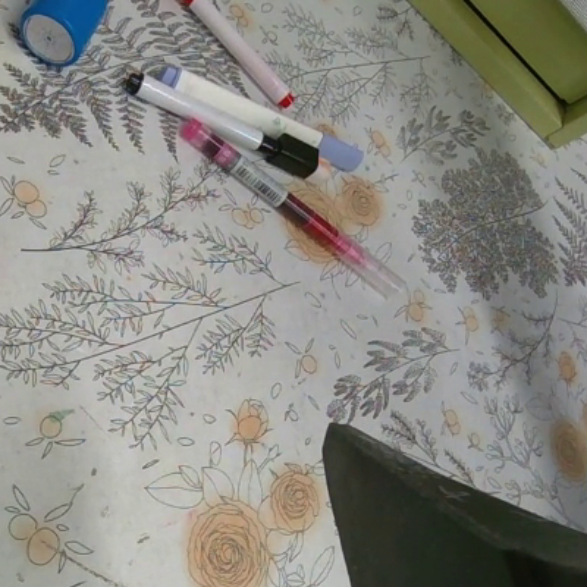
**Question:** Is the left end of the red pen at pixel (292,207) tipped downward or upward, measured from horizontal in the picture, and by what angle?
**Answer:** upward by 38 degrees

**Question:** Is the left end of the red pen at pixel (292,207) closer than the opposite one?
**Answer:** yes

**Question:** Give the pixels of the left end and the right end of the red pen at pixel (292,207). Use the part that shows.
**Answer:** (184,124) and (401,293)

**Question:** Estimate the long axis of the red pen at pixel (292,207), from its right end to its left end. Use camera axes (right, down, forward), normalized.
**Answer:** x=-0.73, y=-0.54, z=-0.43

